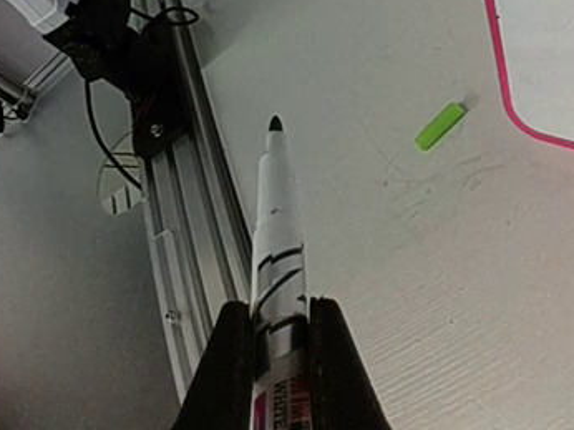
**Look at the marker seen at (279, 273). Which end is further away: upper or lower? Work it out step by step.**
Ends: lower (283, 429); upper (275, 117)
Axis, upper to lower (right, down, forward): [0.03, 0.76, -0.65]
Result: upper

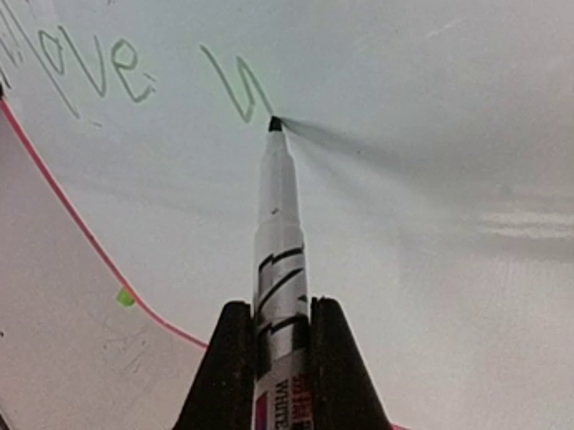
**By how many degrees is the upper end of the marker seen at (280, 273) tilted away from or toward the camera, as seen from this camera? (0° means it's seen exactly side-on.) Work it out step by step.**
Ends: upper (278, 116); lower (282, 429)
Axis, lower to upper (right, down, forward): [-0.02, -0.62, 0.78]
Result: 50° away

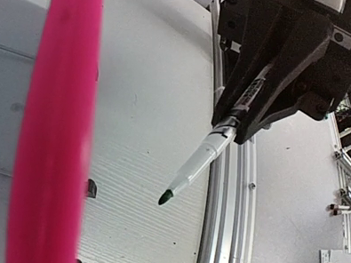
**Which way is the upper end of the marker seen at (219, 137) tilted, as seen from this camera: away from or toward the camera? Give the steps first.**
Ends: upper (272, 64); lower (159, 205)
Axis, lower to upper (right, down, forward): [0.60, -0.61, 0.53]
Result: away

